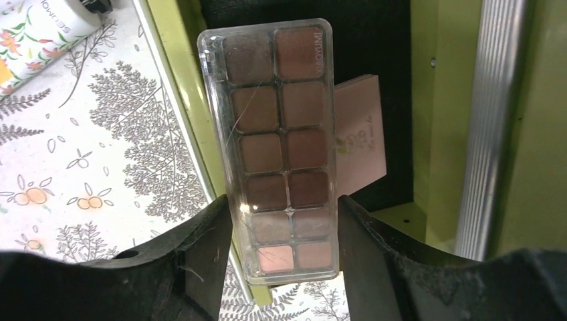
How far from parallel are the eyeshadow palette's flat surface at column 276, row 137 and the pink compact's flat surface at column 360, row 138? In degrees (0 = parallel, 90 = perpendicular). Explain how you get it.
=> Normal (right, down, forward): (0.00, 0.37, -0.93)
Other normal: (0.41, 0.29, -0.87)
Result: 24 degrees
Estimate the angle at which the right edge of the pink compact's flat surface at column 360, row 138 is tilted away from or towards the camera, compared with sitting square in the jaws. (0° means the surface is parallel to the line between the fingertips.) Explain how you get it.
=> Normal (right, down, forward): (0.41, 0.29, -0.87)
Line between the fingertips: (1.00, -0.01, -0.02)
Result: away from the camera by 25 degrees
